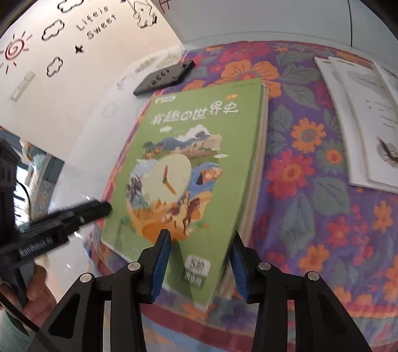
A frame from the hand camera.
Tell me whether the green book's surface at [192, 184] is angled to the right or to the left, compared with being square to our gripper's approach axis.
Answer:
To the left
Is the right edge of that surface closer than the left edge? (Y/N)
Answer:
Y
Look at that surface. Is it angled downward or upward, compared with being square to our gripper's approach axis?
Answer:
Upward
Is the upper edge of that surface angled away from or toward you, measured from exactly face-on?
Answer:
Away from me
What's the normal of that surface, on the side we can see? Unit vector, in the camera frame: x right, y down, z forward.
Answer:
x=-0.44, y=-0.40, z=-0.80
